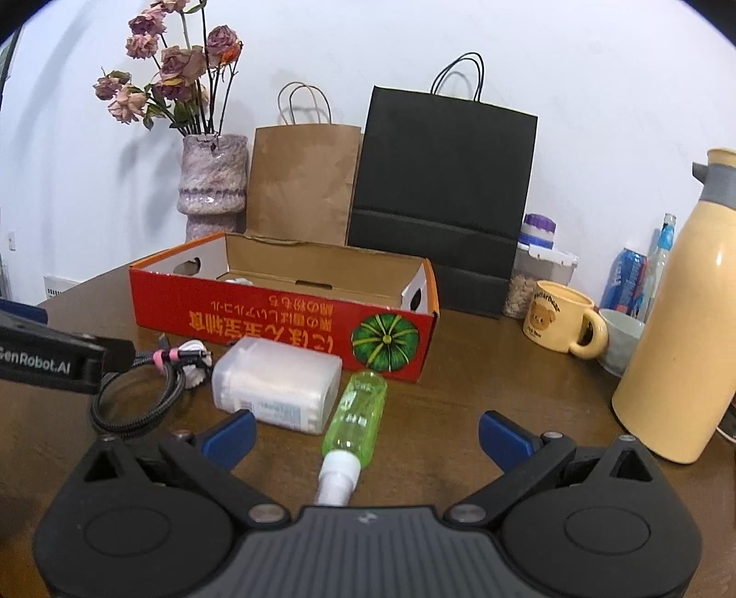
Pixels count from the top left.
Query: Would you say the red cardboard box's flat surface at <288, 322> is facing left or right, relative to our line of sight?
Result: Left.
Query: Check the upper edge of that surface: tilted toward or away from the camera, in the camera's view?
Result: Toward the camera.
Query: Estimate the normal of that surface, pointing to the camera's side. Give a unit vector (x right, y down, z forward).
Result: x=-0.13, y=0.37, z=-0.92
